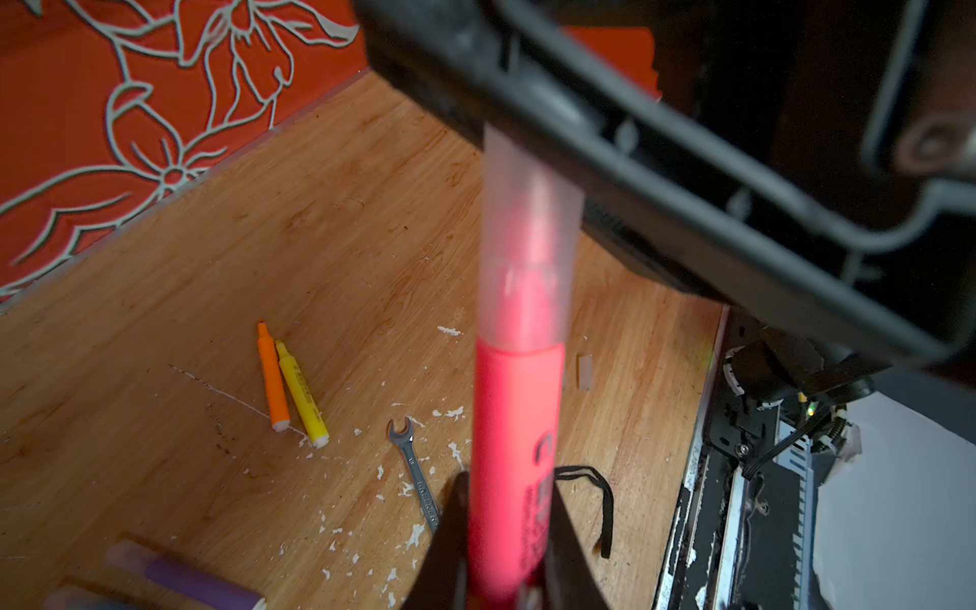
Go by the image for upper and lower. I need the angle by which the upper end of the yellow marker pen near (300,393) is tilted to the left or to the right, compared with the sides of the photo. Left by 24°.
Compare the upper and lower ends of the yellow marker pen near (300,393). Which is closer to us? Lower.
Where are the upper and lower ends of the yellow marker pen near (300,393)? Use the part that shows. (277,340) and (323,446)
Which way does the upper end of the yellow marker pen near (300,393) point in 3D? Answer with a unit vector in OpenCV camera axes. (-0.59, -0.72, 0.36)
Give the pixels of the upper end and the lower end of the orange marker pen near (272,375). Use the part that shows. (262,321) and (282,430)
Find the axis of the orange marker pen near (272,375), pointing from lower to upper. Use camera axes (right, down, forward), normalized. (-0.44, -0.80, 0.41)
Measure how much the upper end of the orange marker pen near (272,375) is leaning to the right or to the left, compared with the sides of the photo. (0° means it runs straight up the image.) Left by 11°.
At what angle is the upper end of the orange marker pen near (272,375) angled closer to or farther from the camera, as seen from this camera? Farther by 27°.
